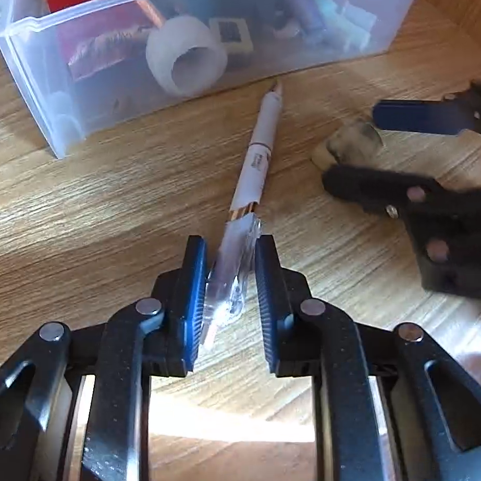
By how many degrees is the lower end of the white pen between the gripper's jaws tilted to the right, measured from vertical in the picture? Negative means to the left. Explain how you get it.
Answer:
Ends: lower (210, 348); upper (276, 80)
Result: -14
